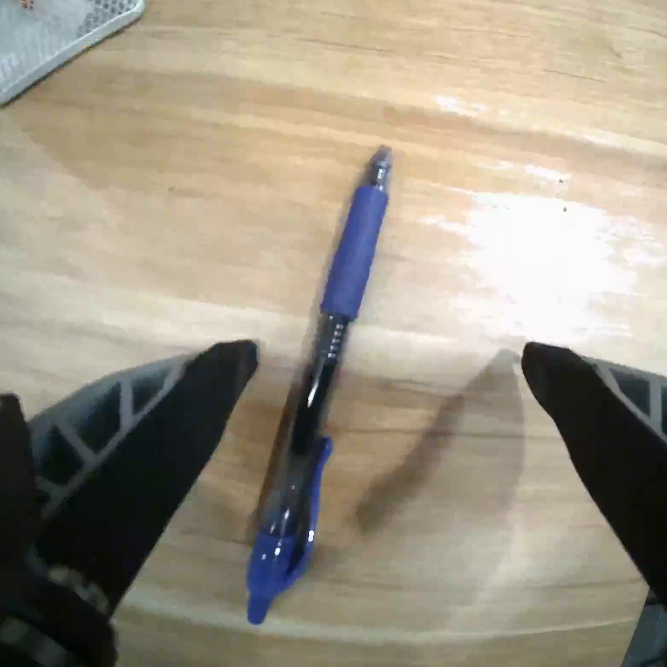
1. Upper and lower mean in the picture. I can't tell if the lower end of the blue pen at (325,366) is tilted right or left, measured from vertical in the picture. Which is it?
left
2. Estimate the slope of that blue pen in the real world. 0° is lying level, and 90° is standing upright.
4 deg
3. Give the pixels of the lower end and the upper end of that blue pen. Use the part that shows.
(263,625) and (383,146)
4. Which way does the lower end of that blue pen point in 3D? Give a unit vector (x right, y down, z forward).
(-0.25, 0.97, 0.06)
